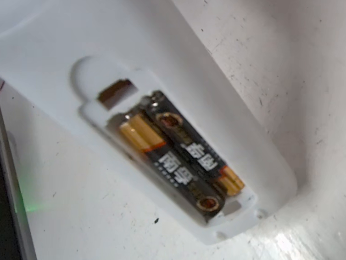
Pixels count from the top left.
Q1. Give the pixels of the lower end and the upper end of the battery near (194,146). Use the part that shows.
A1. (238,194) and (147,95)

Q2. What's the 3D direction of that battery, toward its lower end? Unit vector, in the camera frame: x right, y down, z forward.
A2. x=0.65, y=0.70, z=0.29

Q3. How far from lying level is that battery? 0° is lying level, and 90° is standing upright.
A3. 54 deg

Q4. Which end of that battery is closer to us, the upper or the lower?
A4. The upper end

